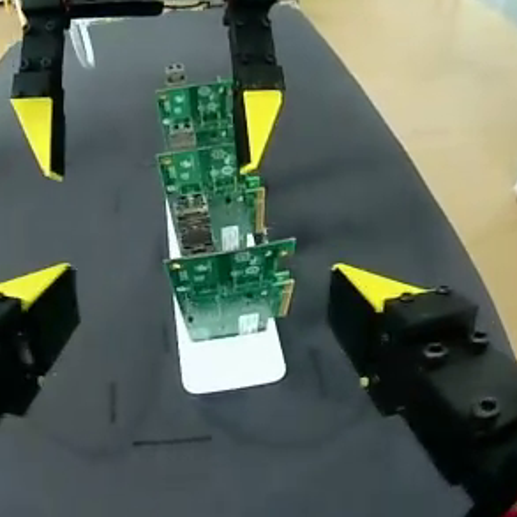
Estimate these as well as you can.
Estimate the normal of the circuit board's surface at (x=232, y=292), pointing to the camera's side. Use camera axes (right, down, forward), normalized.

(0.23, 0.82, -0.53)

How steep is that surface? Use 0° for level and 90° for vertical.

88°

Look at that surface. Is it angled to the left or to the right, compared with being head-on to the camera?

right

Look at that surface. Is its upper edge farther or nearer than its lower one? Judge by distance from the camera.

nearer

